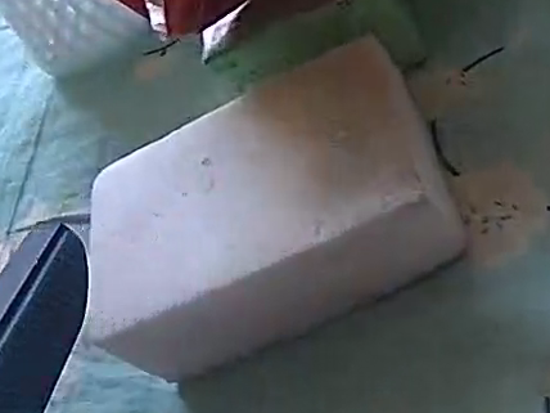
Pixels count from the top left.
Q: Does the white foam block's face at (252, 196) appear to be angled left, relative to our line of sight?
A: Yes
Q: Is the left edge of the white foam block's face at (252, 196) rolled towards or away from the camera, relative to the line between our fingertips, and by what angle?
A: 26 deg away from the camera
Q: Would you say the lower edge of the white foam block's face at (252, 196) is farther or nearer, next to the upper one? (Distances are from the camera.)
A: Nearer
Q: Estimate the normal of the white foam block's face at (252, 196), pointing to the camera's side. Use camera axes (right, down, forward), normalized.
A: [-0.48, -0.46, -0.74]
